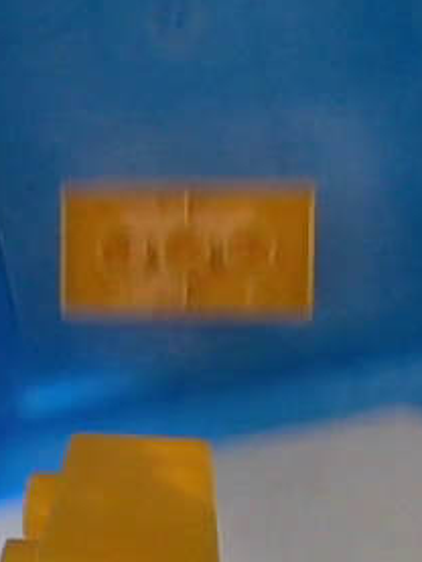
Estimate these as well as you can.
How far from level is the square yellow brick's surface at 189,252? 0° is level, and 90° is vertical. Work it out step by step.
Normal (right, down, forward): x=-0.01, y=0.00, z=-1.00
Up: x=-0.02, y=0.00, z=-1.00
Result: 0 degrees.
